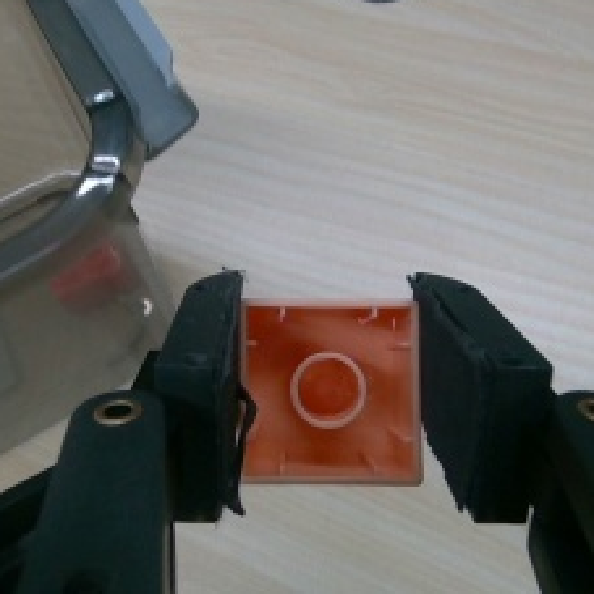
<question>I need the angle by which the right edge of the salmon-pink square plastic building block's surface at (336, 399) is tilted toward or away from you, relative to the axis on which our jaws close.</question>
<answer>toward by 5°</answer>
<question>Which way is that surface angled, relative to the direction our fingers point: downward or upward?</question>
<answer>up</answer>
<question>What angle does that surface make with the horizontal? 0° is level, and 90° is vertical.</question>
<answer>15°</answer>
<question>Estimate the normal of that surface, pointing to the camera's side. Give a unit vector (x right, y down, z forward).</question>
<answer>[-0.04, -0.17, -0.98]</answer>
